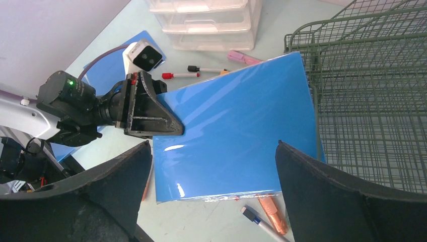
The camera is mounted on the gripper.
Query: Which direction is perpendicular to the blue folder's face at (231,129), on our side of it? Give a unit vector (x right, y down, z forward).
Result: [-0.39, -0.21, -0.90]
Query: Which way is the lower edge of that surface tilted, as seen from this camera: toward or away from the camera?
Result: toward the camera
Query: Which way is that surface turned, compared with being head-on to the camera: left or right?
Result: left
